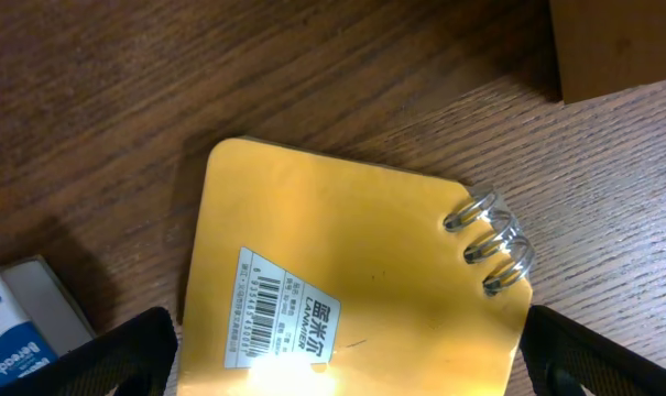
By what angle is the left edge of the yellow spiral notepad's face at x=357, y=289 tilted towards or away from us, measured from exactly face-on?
away from us by 3°
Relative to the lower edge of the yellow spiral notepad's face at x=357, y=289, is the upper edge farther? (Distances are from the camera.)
nope
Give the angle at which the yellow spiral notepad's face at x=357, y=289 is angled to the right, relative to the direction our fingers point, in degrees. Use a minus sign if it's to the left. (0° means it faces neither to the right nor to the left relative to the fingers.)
-3
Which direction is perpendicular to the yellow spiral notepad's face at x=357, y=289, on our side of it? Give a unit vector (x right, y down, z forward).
x=-0.11, y=0.08, z=-0.99
